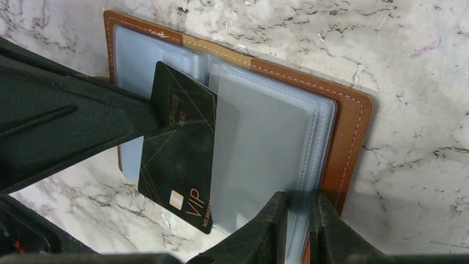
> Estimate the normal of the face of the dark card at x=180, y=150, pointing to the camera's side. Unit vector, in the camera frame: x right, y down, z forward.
x=-0.59, y=0.23, z=-0.78
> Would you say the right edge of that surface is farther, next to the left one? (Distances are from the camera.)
no
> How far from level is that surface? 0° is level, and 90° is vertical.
6°
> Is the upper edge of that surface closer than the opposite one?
yes
